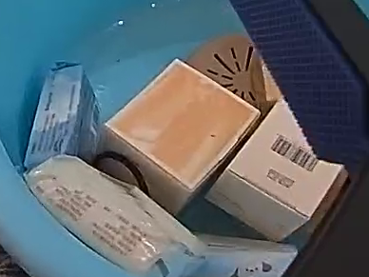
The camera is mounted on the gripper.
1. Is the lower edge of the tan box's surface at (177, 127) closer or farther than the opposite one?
Closer
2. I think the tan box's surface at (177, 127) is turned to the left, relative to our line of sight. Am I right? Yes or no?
No
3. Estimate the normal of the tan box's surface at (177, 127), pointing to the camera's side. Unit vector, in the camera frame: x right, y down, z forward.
[0.15, -0.45, -0.88]
